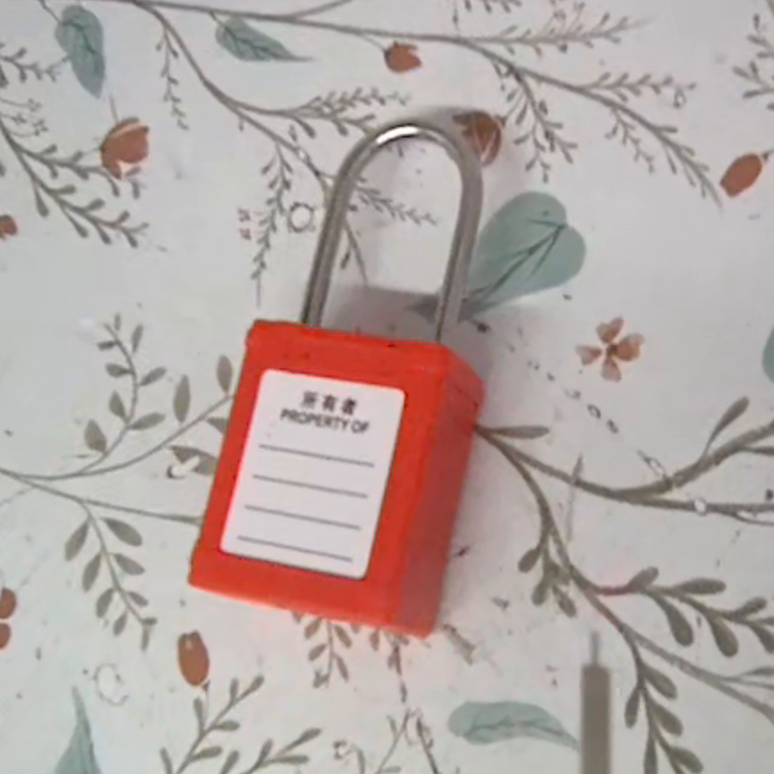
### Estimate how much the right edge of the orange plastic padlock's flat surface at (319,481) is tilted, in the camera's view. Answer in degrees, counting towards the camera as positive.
26

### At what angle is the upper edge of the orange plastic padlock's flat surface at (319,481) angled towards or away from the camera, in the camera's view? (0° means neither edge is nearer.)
away by 14 degrees

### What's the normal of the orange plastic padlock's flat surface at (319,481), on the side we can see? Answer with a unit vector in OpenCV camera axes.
[-0.38, -0.29, -0.88]

